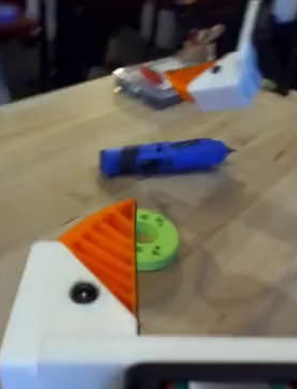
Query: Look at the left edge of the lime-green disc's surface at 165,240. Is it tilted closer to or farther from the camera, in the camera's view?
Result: Closer.
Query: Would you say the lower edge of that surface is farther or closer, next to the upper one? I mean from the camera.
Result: Closer.
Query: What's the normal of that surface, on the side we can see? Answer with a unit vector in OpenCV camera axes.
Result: (0.14, -0.78, -0.61)
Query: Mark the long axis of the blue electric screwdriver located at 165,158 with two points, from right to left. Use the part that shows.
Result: 232,152 and 100,163
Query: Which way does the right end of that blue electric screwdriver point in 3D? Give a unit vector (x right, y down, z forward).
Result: (0.95, -0.10, 0.28)
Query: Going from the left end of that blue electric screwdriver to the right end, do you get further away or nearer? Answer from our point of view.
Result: Further away.
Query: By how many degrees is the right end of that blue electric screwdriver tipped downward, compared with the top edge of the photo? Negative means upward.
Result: -5
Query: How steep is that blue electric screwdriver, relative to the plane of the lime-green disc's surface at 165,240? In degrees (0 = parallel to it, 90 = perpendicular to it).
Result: 3°.
